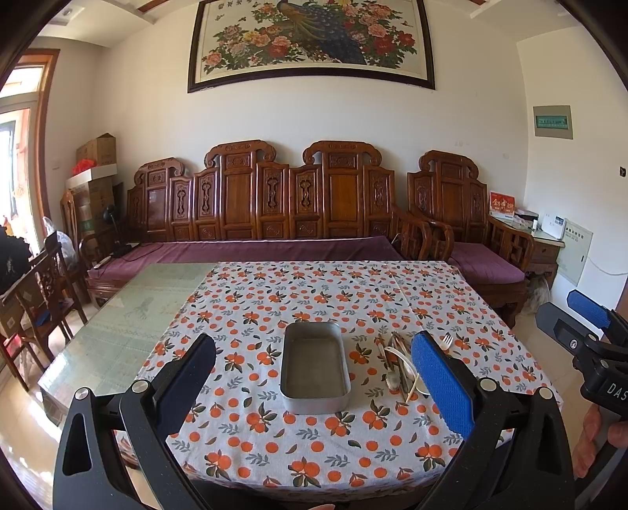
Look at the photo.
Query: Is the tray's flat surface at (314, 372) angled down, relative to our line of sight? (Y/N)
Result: N
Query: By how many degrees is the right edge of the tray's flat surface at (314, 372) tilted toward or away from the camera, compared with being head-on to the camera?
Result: 0 degrees
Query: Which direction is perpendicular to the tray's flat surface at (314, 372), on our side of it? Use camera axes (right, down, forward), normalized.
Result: (-0.01, -0.92, -0.40)
